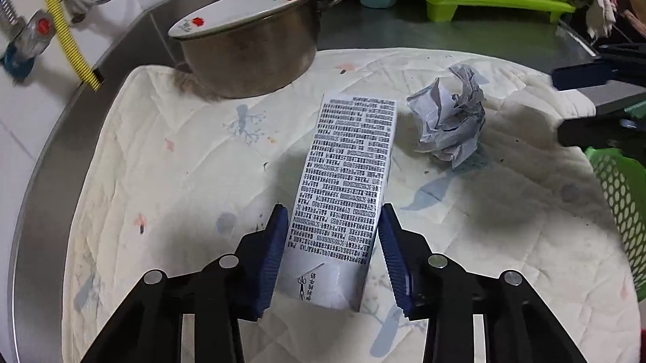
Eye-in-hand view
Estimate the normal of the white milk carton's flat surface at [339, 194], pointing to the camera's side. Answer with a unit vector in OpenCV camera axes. (-0.21, -0.25, -0.94)
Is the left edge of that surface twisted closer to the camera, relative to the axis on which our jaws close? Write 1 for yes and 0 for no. 0
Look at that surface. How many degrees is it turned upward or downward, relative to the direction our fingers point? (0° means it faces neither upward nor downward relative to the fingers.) Upward by 38°
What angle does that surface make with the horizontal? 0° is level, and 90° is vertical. 15°
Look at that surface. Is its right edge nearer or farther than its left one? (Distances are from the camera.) Nearer
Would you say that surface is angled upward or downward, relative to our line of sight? Upward
